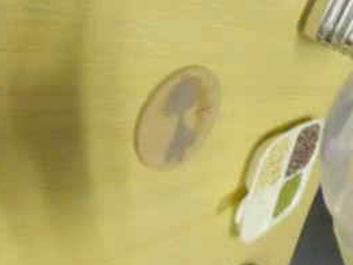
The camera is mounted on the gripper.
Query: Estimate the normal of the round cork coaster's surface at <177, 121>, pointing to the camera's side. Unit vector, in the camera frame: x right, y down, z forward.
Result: (0.72, 0.43, -0.54)
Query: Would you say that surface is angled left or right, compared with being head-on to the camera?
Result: Right
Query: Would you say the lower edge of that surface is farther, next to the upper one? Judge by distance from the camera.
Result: Yep
